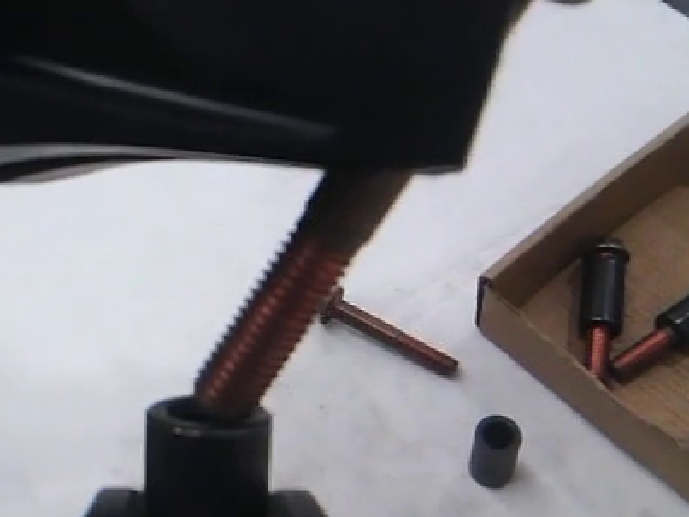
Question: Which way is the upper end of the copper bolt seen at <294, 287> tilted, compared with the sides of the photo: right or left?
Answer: right

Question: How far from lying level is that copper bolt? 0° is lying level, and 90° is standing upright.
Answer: 36 degrees

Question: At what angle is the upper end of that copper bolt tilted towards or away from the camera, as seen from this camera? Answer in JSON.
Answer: {"direction": "towards", "degrees": 12}

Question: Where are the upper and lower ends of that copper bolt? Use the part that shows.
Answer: <378, 153> and <213, 417>

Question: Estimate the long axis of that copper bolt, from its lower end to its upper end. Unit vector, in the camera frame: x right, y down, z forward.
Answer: (0.53, -0.84, -0.15)

